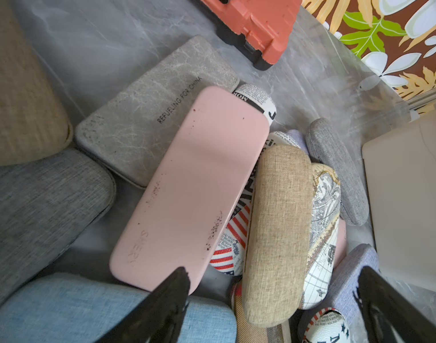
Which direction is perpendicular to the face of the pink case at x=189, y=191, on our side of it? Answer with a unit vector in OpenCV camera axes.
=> (0.02, -0.02, -1.00)
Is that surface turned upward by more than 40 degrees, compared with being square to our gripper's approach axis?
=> no
